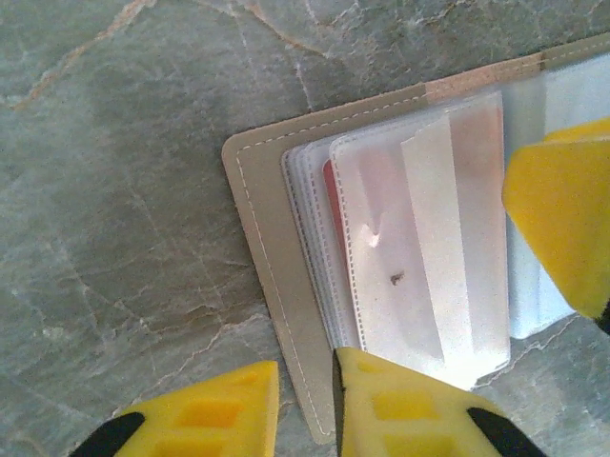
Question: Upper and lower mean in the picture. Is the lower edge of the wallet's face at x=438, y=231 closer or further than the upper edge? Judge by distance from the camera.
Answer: further

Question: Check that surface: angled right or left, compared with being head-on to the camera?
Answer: right

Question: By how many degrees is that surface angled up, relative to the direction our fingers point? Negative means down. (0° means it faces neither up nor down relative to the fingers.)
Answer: 8

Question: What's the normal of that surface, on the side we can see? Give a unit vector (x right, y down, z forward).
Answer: x=0.34, y=0.28, z=-0.90

